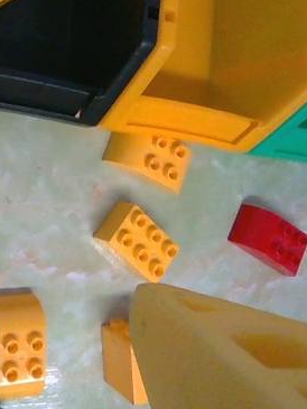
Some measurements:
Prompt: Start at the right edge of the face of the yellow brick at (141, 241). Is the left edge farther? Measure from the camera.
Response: No

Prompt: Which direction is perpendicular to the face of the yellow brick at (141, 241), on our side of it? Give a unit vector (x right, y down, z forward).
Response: [0.63, 0.07, -0.77]

